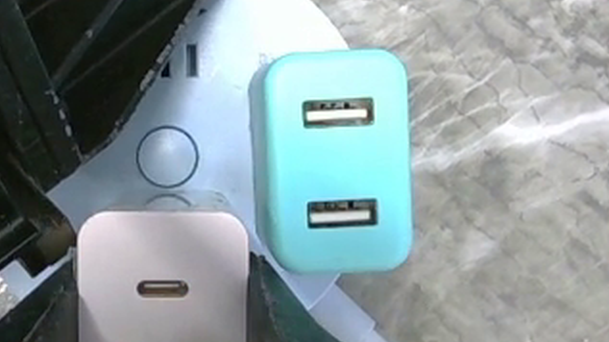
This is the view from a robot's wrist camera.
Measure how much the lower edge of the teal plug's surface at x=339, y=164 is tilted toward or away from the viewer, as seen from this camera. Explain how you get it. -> Normal (right, down, forward): x=0.09, y=0.01, z=-1.00
Result: 0°
